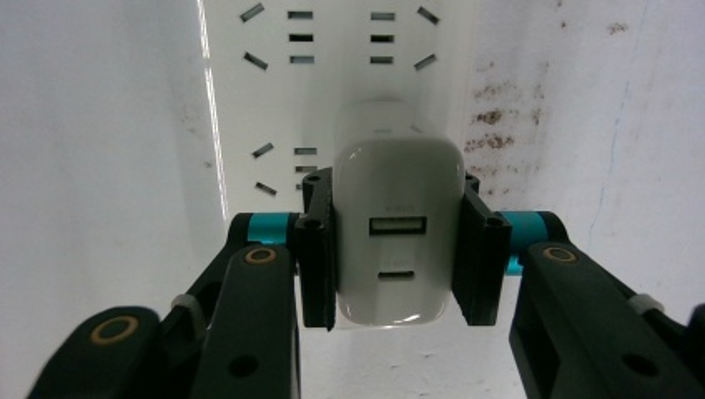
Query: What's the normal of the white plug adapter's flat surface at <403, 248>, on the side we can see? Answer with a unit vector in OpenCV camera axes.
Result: x=0.08, y=0.32, z=-0.94
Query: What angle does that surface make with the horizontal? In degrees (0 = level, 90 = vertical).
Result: 2°
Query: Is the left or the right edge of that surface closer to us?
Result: the left edge
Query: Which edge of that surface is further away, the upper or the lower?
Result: the lower edge
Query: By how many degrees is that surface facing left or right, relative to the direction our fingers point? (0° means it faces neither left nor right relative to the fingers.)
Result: 4° right
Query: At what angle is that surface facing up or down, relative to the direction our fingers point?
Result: 1° down
